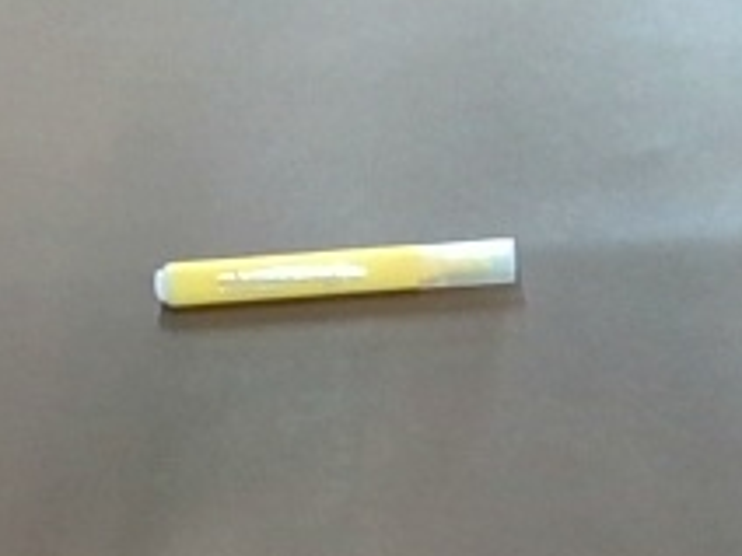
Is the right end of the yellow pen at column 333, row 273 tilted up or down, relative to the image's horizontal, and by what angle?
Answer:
4° up
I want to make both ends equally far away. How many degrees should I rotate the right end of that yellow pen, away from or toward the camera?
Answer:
turn it 3° away from the camera
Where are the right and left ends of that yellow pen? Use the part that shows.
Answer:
column 516, row 259 and column 155, row 286
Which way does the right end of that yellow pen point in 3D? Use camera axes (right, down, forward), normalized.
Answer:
[1.00, -0.06, -0.03]
